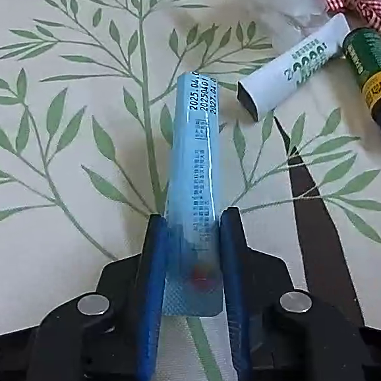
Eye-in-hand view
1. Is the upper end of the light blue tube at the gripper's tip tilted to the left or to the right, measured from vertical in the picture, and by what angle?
2° right
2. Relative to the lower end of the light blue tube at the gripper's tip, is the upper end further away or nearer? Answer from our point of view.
further away
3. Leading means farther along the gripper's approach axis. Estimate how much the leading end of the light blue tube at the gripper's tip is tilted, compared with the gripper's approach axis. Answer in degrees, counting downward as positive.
-39
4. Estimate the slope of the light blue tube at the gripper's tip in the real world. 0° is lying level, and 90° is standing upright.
7°
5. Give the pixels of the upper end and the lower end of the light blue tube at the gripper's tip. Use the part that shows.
(199, 72) and (191, 315)
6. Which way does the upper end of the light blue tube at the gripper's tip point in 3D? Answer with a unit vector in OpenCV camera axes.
(0.04, -0.90, 0.44)
